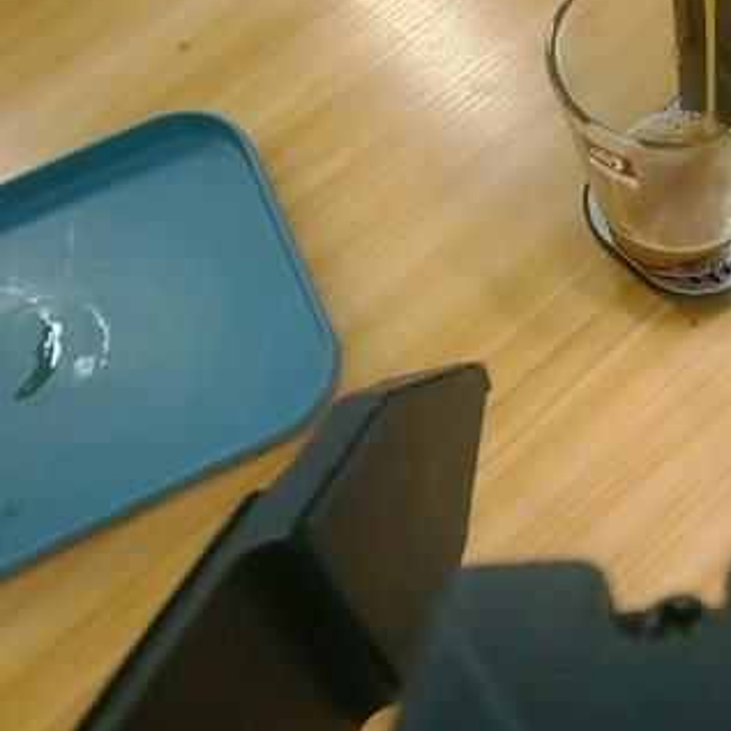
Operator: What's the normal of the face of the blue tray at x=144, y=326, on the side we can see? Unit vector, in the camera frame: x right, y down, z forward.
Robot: x=-0.41, y=-0.36, z=-0.84
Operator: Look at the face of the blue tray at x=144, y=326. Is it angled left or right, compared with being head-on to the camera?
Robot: Left
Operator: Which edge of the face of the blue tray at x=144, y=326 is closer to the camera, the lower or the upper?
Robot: Lower
